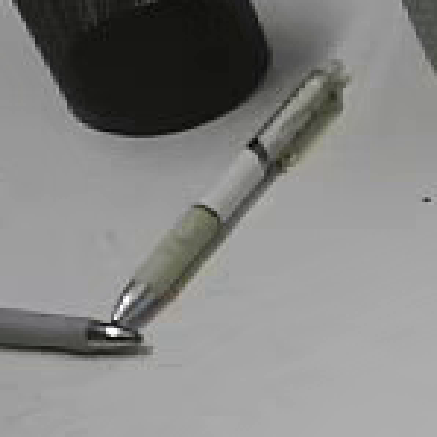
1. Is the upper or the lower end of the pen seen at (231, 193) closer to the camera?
lower
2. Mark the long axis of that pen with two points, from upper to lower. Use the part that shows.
(342, 66) and (117, 324)
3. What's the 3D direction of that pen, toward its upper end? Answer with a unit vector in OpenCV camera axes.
[0.53, -0.65, 0.54]
